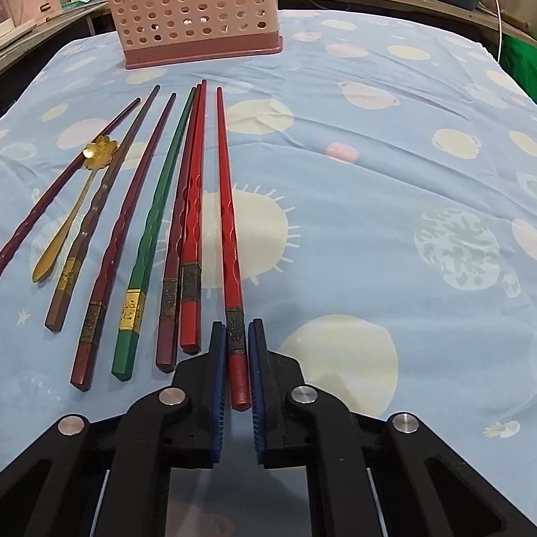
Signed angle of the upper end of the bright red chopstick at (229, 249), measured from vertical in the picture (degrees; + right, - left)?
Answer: -4
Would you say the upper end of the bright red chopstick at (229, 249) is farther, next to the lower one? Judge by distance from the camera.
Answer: Yes
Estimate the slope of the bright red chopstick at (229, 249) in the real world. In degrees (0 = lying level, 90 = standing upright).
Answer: 1°
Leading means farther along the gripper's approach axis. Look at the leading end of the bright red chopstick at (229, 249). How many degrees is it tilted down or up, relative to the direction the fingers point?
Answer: Up by 38°
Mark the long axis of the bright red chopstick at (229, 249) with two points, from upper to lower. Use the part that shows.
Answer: (219, 87) and (241, 410)
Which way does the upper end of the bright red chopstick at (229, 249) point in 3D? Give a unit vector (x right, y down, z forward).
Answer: [-0.12, -0.83, 0.55]
